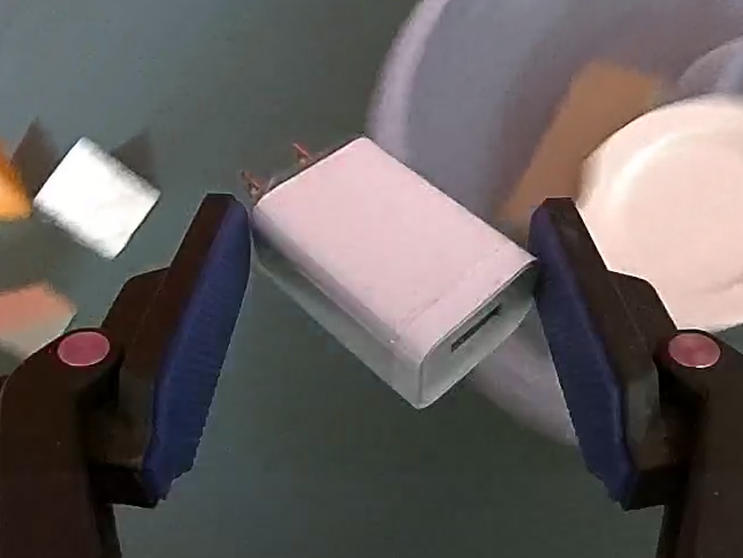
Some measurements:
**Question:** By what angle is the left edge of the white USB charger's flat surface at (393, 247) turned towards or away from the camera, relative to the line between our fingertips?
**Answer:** 7 deg away from the camera

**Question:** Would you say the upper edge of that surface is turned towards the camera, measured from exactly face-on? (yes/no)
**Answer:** no

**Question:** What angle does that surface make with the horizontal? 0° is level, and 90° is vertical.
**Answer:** 15 deg

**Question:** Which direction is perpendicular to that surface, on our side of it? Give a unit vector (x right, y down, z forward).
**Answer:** [-0.13, -0.53, -0.84]

